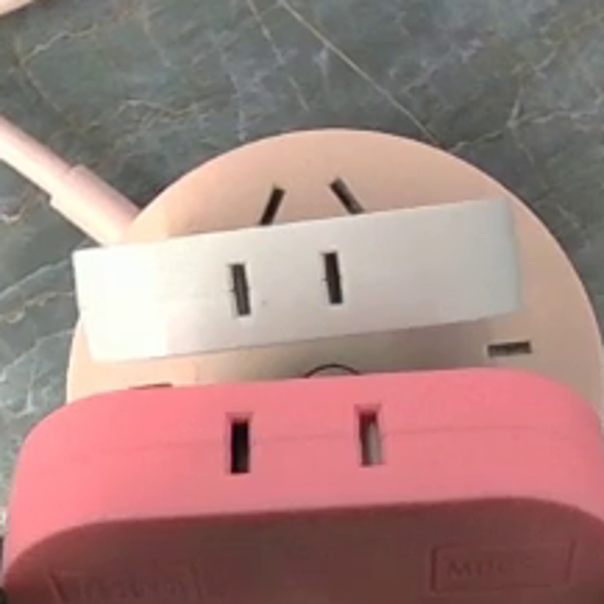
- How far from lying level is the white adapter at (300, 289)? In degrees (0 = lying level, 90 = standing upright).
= 11 degrees
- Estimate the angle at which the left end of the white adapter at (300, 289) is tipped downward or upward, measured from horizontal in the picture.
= 7 degrees downward
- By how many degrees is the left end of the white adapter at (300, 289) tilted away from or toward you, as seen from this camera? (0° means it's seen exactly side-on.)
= 5 degrees toward me
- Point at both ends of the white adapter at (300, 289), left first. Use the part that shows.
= (80, 316) and (520, 263)
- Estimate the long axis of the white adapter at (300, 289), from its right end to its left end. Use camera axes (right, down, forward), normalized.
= x=-0.99, y=0.12, z=-0.09
